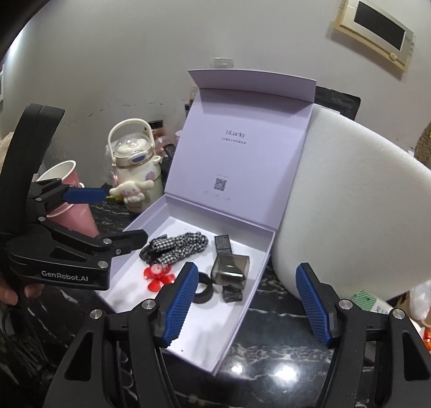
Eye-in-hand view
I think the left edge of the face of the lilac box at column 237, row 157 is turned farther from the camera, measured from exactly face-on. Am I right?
Yes
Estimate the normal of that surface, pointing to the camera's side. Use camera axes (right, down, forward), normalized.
x=-0.41, y=0.00, z=-0.91
